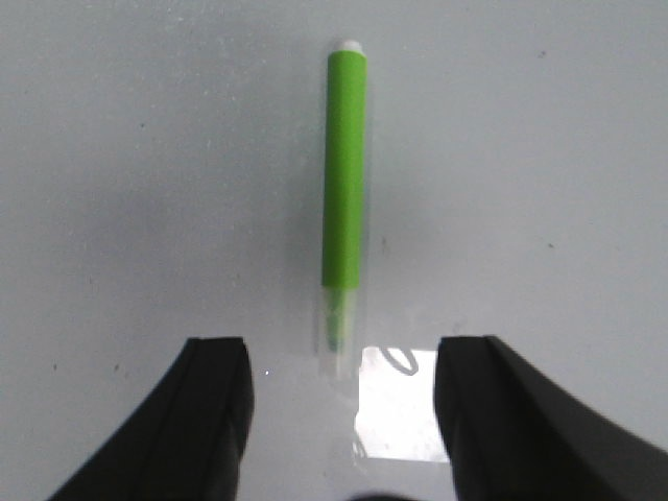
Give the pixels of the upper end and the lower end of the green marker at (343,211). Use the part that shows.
(348,41) and (338,374)
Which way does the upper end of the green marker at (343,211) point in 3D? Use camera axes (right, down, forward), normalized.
(0.03, -0.99, -0.10)
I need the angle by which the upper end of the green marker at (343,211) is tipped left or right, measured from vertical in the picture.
2 deg right
